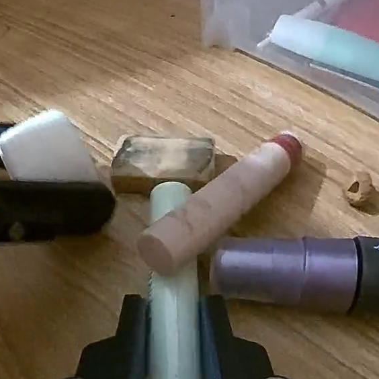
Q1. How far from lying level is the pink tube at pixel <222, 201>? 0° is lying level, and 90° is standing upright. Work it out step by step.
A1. Ends: left <147, 264>; right <296, 138>
Axis, right to left (right, down, forward): x=-0.63, y=0.47, z=-0.63
Up: x=0.00, y=-0.64, z=-0.77
Result: 10 degrees

